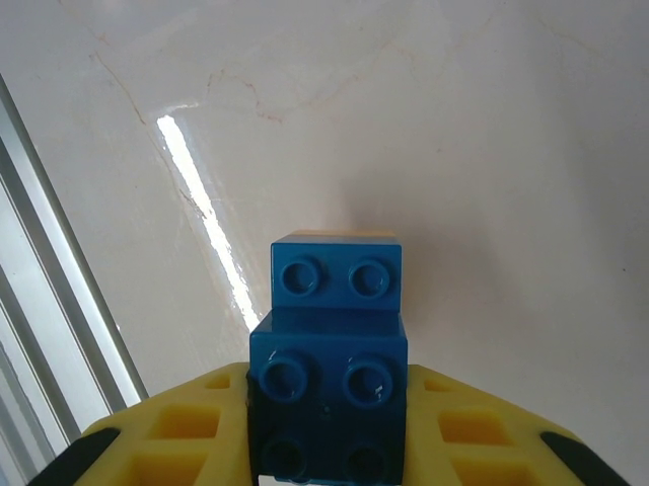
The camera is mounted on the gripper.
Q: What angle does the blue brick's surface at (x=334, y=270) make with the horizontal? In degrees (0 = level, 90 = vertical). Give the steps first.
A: Normal (right, down, forward): x=-0.14, y=0.02, z=-0.99
Up: x=-0.12, y=0.13, z=-0.98
Result: 7 degrees
